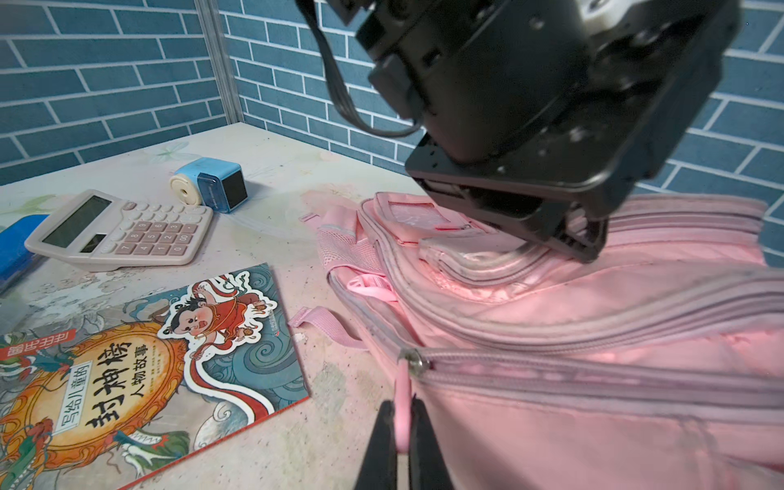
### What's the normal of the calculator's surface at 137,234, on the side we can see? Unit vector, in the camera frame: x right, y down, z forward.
(0.22, -0.78, -0.59)

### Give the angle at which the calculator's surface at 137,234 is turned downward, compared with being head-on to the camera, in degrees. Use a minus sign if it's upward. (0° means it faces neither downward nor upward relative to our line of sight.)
-55

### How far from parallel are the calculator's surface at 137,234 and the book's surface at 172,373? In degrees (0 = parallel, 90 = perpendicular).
8°

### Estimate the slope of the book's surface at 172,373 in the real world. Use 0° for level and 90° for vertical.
2°

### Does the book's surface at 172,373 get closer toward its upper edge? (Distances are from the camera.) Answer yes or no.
no

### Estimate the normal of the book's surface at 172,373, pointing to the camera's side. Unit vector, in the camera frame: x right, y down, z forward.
(0.09, -0.78, -0.62)

